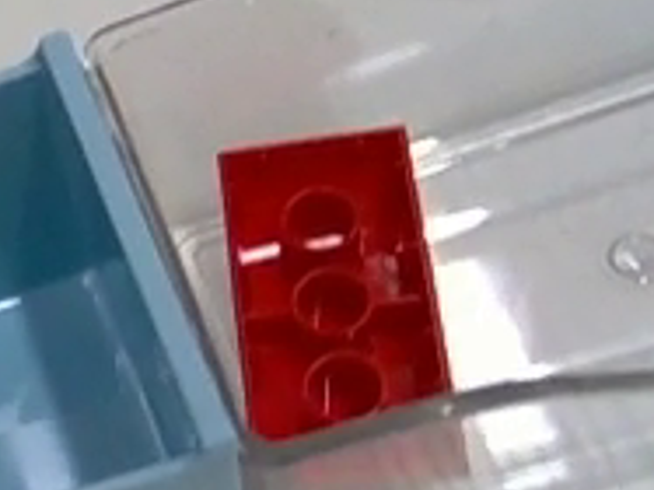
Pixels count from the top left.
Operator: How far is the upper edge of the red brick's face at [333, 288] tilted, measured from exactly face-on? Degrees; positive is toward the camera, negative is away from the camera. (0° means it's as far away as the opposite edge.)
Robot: -23
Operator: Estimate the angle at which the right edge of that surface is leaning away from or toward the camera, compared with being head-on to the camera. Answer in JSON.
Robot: {"direction": "none", "degrees": 0}
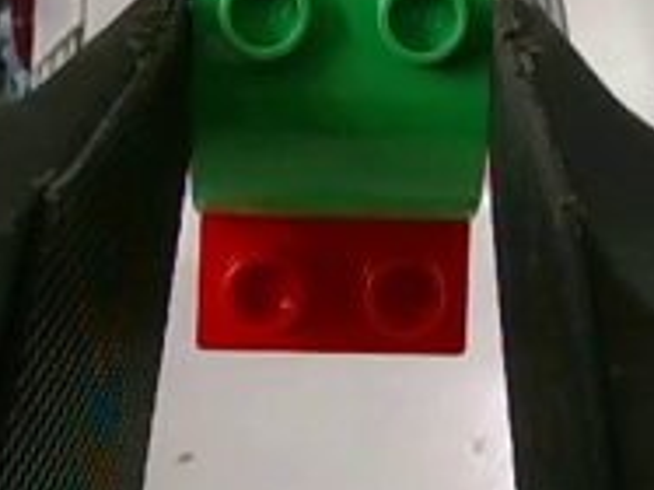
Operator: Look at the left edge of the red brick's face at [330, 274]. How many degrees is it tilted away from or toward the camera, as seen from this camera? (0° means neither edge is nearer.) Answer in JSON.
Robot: {"direction": "toward", "degrees": 1}
